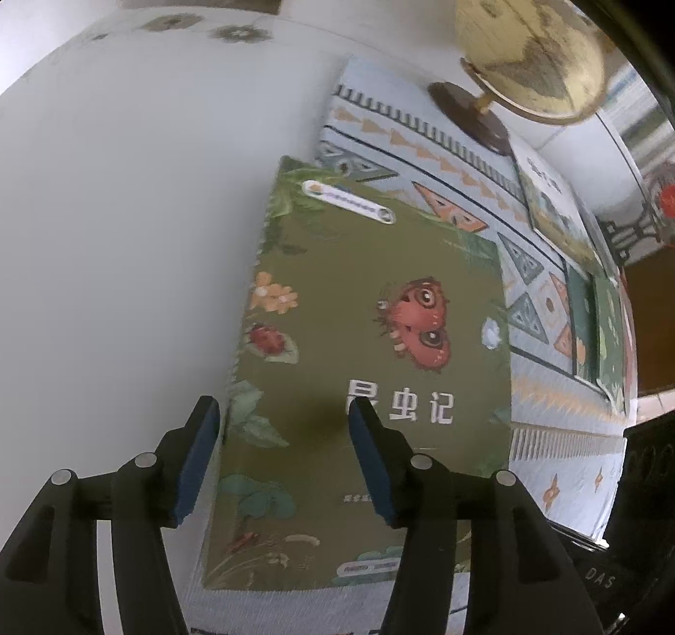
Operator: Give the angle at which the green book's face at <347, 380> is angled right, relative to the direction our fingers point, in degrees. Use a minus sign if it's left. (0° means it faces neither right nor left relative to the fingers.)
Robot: 12
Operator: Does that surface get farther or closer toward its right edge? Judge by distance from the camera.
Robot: Farther
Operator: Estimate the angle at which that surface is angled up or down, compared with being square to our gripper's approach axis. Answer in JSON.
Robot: {"direction": "up", "degrees": 28}
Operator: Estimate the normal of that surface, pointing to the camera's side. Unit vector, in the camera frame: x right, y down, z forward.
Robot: (0.38, -0.24, -0.89)
